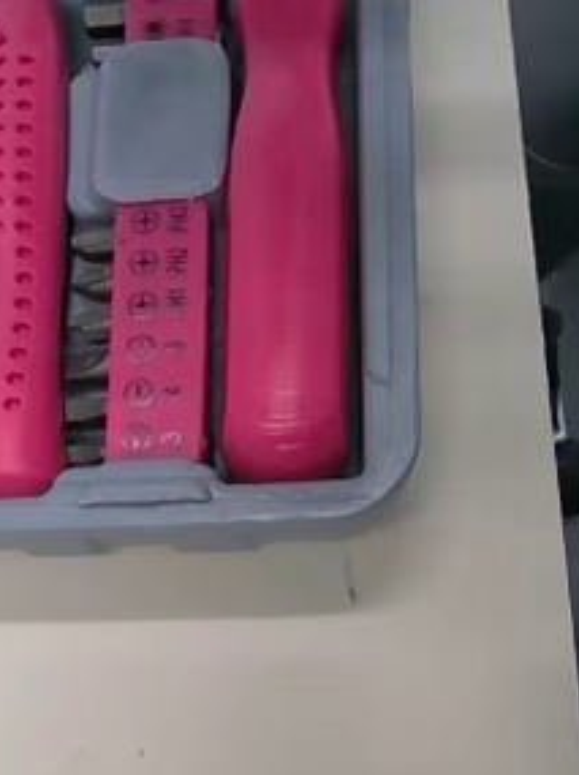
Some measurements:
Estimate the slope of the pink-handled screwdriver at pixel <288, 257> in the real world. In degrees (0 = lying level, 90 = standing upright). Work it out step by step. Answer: Ends: upper <291, 0>; lower <285, 482>
Axis, lower to upper (right, down, forward): x=0.01, y=-0.90, z=0.43
Up: x=-0.05, y=-0.45, z=-0.89
Result: 2 deg
